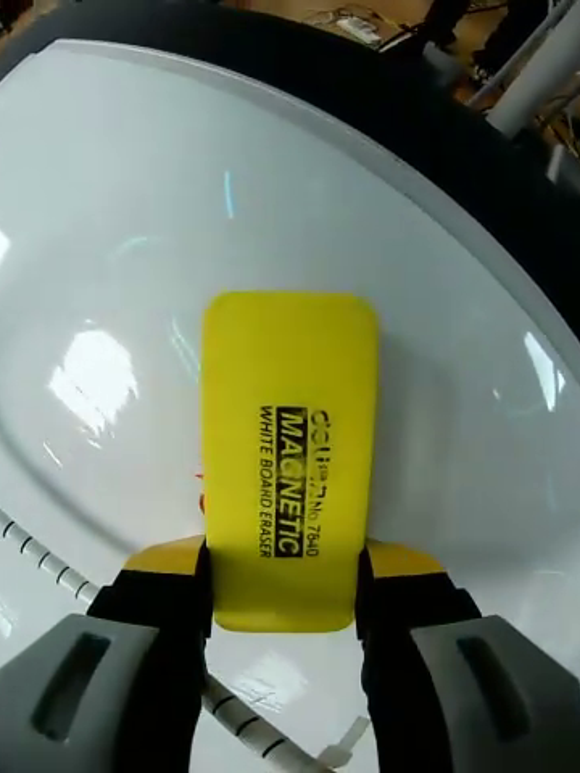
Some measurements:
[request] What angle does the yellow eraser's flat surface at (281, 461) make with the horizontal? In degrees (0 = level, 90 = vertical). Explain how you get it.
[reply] Normal (right, down, forward): (0.03, 0.03, -1.00)
Up: (0.00, 0.00, -1.00)
Result: 3°
